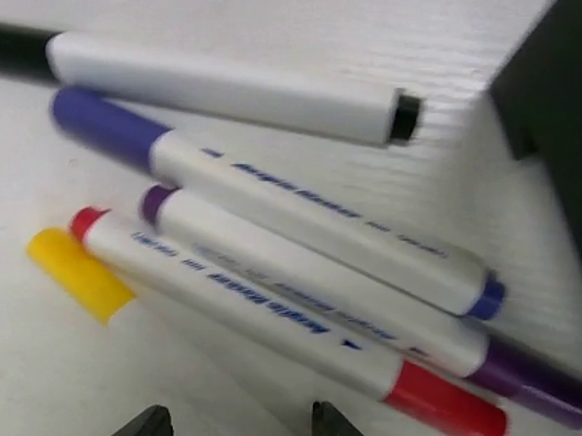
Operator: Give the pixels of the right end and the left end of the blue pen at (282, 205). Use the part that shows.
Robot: (501, 304) and (52, 103)
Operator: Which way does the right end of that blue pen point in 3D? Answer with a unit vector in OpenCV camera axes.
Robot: [0.91, 0.40, -0.13]
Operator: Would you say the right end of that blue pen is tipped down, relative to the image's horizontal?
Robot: yes
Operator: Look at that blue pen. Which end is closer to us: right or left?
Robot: right
